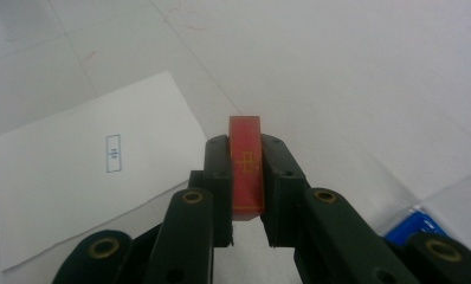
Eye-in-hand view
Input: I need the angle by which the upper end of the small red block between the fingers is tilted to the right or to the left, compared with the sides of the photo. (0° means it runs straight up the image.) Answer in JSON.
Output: {"direction": "left", "degrees": 3}
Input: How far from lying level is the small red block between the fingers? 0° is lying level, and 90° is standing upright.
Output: 4 degrees
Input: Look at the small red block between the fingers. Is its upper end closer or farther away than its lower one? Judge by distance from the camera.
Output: Farther away
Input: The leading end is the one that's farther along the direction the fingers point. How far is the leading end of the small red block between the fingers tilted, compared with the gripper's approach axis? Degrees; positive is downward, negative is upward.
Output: -48
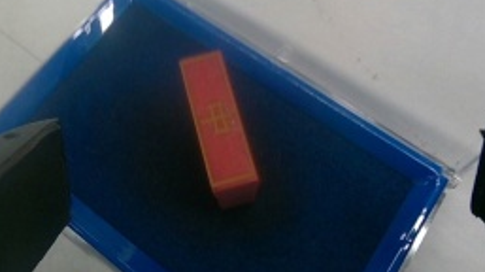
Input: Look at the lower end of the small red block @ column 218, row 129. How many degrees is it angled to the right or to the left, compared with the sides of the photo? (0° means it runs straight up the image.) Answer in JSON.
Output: {"direction": "right", "degrees": 15}
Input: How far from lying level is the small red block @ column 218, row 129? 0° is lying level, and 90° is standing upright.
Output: 1 degree
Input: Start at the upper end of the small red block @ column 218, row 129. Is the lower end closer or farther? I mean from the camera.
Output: Closer
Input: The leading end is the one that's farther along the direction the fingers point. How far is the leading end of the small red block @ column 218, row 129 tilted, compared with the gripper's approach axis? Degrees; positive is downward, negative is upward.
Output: -51
